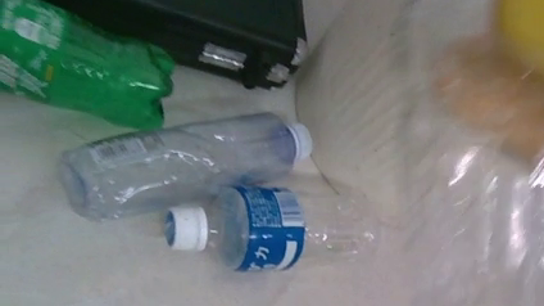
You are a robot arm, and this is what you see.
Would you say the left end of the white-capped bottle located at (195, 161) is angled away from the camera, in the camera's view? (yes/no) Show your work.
Ends: left (65, 190); right (310, 136)
Axis, right to left (right, down, forward): (-0.82, 0.21, -0.54)
Result: No.
